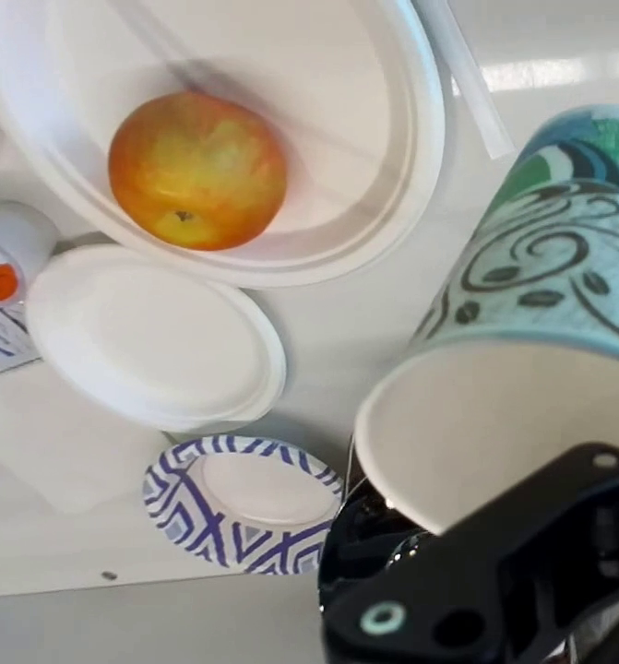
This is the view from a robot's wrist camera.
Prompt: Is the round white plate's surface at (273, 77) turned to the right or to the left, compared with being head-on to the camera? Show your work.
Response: Normal (right, down, forward): x=-0.30, y=0.60, z=-0.75
Result: Left.

